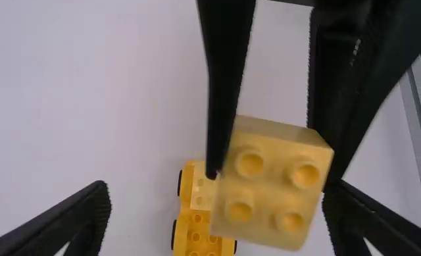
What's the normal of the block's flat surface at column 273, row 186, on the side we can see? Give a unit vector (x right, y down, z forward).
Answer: x=-0.13, y=0.24, z=-0.96
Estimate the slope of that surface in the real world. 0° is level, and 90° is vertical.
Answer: 32°
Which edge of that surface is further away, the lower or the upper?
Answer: lower
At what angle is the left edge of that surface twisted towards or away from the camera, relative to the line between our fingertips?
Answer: away by 6°
